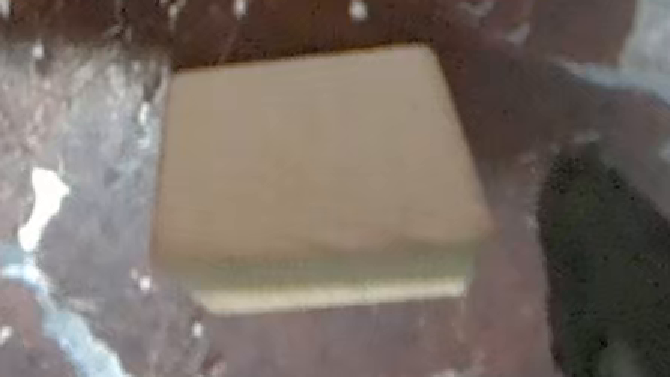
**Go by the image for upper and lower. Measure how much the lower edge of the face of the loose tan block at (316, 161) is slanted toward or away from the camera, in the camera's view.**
toward by 51°

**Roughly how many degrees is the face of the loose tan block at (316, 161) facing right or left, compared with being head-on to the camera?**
left by 8°

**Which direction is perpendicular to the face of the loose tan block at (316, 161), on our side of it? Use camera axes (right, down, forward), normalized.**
x=-0.08, y=-0.76, z=-0.65

